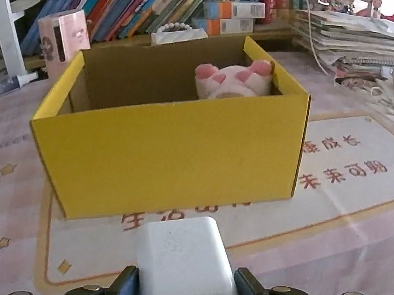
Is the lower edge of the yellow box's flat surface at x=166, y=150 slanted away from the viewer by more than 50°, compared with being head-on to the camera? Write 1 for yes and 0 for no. 0
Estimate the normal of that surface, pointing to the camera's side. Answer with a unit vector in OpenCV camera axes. (0.11, 0.55, -0.83)
